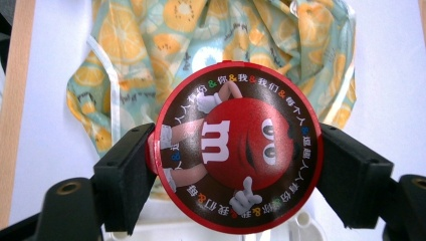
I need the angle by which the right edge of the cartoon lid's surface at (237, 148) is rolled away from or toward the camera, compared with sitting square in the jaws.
3° away from the camera

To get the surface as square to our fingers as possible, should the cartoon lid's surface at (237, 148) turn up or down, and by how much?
turn it 20° down

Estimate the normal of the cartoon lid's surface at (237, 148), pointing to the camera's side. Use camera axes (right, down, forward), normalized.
(0.05, -0.04, -1.00)

